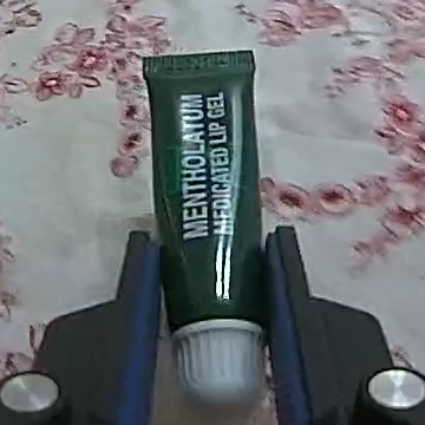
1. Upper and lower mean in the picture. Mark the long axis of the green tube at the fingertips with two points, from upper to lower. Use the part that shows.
(192, 53) and (222, 403)
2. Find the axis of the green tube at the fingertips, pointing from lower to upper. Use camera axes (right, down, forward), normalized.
x=-0.08, y=-0.84, z=0.54
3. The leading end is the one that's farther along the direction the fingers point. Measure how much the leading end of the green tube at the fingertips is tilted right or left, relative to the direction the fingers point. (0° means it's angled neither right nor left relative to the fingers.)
left by 5 degrees
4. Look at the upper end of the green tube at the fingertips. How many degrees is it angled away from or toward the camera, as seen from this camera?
away from the camera by 34 degrees
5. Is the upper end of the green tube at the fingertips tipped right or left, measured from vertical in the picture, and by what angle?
left by 5 degrees
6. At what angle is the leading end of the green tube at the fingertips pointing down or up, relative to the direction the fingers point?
up by 32 degrees
